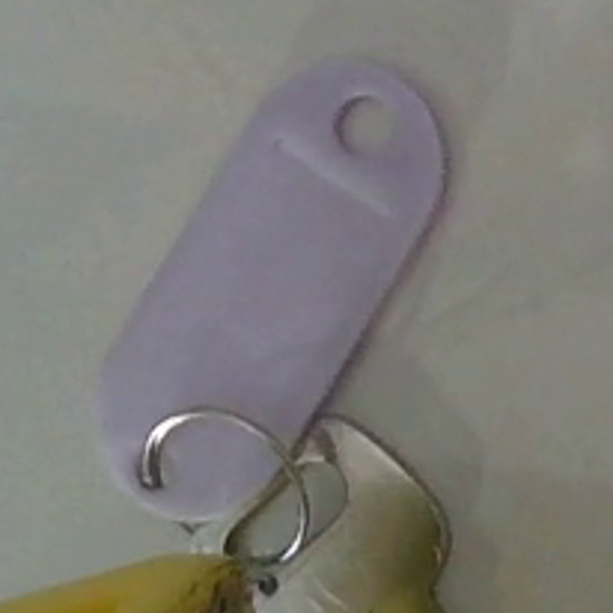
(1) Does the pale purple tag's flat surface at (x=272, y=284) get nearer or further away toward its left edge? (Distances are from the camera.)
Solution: further away
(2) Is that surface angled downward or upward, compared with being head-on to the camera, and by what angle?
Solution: up by 1°
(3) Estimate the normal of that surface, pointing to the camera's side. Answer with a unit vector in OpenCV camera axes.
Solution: [-0.48, 0.00, -0.88]
